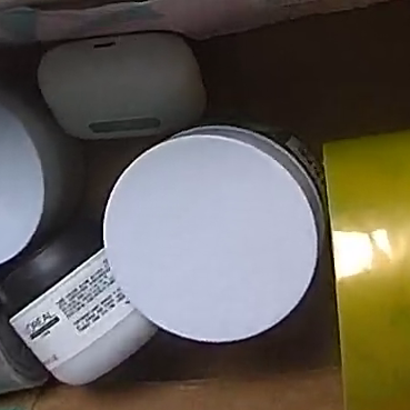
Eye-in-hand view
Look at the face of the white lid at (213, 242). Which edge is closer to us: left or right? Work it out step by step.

Normal (right, down, forward): (-0.24, 0.24, -0.94)
Result: right

